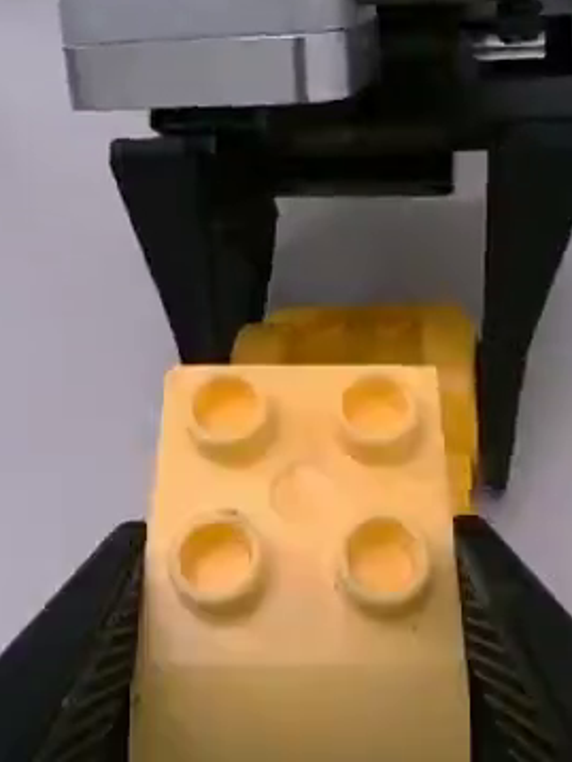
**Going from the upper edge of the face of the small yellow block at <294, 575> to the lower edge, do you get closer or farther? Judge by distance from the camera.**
Closer

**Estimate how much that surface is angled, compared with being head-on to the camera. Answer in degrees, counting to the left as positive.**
0

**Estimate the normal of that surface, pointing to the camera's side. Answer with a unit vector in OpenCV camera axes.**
[-0.02, -0.47, -0.88]

